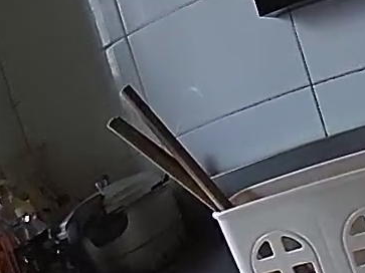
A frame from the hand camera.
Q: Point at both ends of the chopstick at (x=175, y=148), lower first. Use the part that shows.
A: (x=228, y=211) and (x=123, y=86)
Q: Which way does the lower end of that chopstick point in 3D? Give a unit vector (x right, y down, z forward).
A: x=0.64, y=0.76, z=-0.09
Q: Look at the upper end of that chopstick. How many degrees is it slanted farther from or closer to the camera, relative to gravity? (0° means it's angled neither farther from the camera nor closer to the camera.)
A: 6° farther
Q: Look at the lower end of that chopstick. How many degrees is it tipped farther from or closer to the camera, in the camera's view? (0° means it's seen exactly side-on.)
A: 5° closer
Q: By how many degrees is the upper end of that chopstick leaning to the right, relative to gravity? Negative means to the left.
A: -18
